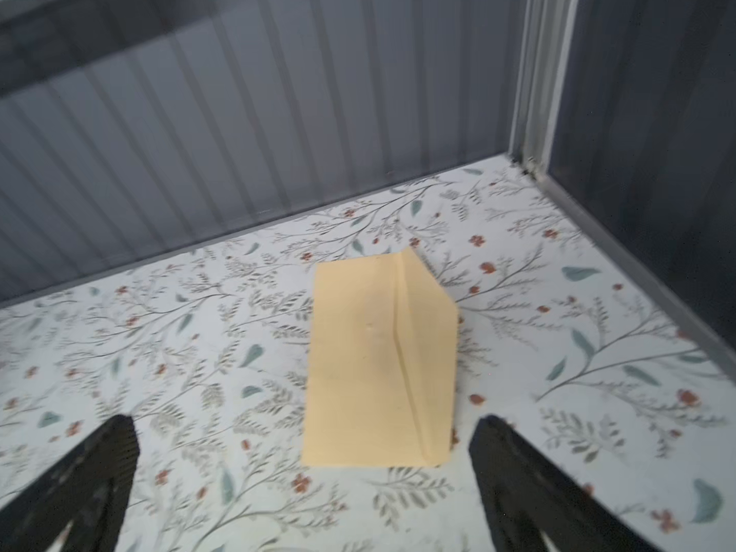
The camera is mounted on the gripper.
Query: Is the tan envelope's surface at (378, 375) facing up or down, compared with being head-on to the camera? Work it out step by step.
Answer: Normal (right, down, forward): [-0.14, -0.63, -0.77]
Result: Up
